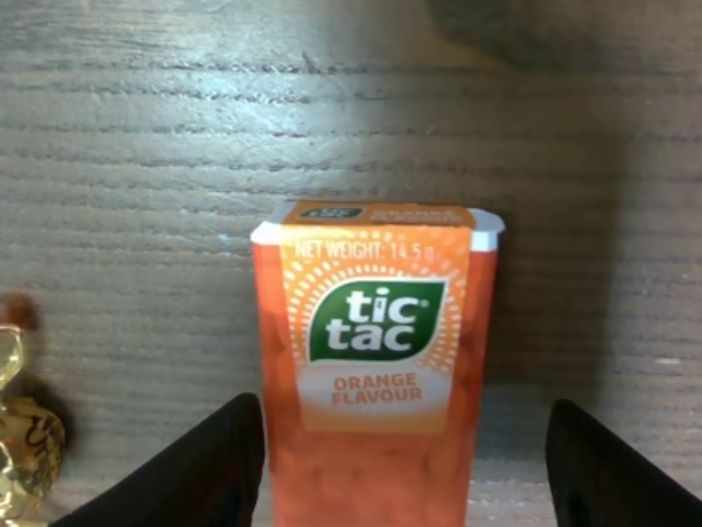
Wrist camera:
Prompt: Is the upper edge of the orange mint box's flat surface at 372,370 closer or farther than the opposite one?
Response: closer

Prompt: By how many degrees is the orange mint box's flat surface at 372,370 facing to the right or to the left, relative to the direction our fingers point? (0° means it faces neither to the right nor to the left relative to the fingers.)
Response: 2 deg right

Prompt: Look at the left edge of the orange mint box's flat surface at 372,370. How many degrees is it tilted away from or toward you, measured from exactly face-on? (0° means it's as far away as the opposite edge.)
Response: 4 deg away

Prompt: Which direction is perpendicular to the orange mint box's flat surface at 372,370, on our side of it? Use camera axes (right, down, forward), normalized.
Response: (-0.11, 0.34, -0.93)

